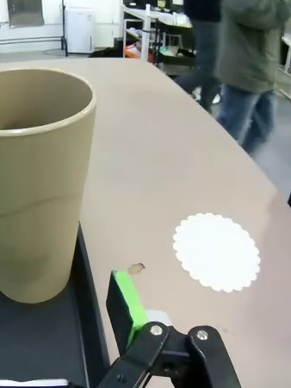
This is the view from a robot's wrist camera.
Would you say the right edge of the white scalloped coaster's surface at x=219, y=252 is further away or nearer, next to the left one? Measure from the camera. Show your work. Normal (right, down, forward): [0.19, -0.75, -0.63]
Result: Further away.
